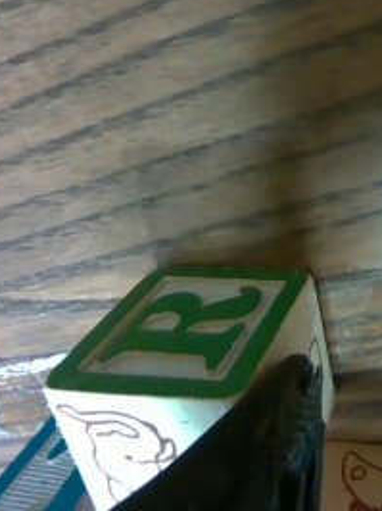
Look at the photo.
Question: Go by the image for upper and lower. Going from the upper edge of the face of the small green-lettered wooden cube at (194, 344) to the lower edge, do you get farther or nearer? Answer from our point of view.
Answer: nearer

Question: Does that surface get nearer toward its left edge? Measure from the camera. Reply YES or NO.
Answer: NO

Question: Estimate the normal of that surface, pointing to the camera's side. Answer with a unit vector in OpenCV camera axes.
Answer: (-0.24, -0.82, -0.53)

